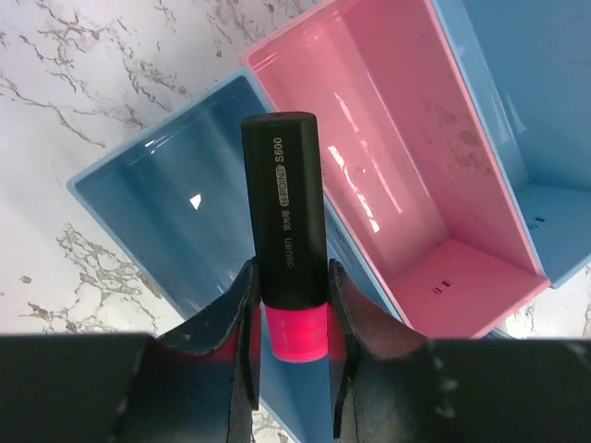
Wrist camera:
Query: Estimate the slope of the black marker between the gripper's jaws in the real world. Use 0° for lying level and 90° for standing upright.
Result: 2 degrees.
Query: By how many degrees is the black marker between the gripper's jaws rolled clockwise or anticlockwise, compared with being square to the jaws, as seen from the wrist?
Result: 6 degrees anticlockwise.
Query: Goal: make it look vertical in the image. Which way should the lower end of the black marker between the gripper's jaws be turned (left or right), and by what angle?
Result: Turn it 6 degrees left.
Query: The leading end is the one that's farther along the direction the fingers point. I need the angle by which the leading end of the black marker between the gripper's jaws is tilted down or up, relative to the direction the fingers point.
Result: 57 degrees up.
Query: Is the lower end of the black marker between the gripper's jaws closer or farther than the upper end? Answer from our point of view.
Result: Farther.
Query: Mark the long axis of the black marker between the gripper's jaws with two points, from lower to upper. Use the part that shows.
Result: x=302, y=361 and x=276, y=113
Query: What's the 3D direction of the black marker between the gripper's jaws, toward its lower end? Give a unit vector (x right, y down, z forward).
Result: [0.09, 0.95, 0.29]
